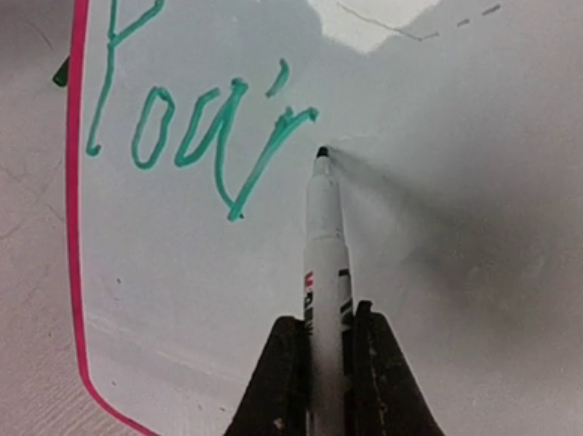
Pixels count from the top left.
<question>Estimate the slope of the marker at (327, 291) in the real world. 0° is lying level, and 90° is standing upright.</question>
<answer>29°</answer>
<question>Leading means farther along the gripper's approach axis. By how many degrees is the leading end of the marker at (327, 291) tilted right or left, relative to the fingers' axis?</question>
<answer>1° left</answer>
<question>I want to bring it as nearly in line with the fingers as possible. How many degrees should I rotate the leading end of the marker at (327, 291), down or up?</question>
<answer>Turn it 4° up</answer>
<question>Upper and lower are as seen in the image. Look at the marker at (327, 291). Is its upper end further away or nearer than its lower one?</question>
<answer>Further away</answer>
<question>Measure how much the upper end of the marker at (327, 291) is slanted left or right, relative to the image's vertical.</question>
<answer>2° left</answer>
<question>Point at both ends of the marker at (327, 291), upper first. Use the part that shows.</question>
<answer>(322, 147) and (334, 435)</answer>
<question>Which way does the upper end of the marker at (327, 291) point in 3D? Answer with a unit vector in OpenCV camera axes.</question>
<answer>x=0.03, y=-0.61, z=0.79</answer>
